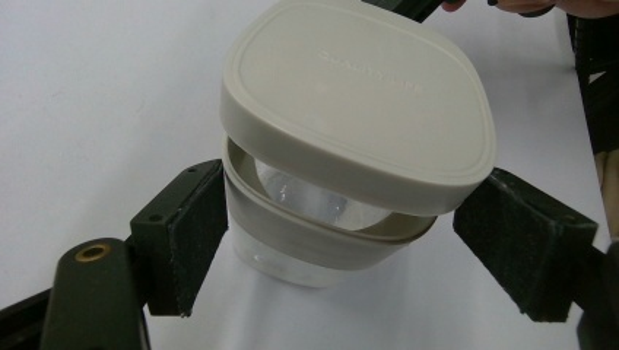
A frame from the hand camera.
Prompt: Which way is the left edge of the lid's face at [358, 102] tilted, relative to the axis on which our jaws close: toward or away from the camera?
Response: Toward the camera

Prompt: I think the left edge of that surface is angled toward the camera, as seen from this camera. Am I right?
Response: Yep

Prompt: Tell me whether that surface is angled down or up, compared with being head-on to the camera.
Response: Up

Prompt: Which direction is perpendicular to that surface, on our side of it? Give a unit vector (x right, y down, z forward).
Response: [0.20, -0.53, -0.82]

